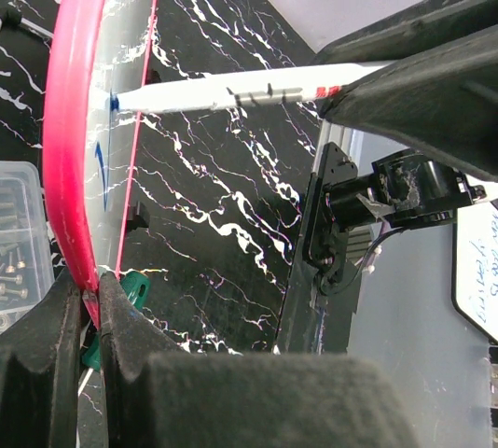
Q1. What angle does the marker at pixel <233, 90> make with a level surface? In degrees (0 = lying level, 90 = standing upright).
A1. 26 degrees

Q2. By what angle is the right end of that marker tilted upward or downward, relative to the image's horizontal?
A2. upward by 6 degrees

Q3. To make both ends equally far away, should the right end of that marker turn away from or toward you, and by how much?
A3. turn it toward me by 27 degrees

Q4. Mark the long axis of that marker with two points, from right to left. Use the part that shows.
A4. <393, 73> and <103, 105>

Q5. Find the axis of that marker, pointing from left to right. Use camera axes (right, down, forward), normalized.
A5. (0.89, -0.14, 0.43)

